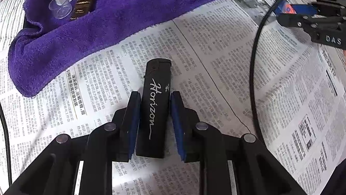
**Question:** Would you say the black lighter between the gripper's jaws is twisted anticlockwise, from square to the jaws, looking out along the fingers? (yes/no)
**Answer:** no

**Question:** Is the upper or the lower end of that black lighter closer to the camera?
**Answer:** lower

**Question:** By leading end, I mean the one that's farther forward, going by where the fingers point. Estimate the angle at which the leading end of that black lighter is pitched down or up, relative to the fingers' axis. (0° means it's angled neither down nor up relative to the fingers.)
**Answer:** 46 deg up

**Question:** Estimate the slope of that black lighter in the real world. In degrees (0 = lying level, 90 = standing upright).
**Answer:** 2 deg

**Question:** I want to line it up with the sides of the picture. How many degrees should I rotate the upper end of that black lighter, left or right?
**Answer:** turn it 7 deg left

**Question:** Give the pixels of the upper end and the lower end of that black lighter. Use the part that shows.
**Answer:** (x=160, y=58) and (x=148, y=157)

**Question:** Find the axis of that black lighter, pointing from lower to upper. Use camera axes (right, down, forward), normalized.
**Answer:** x=0.08, y=-0.96, z=0.25

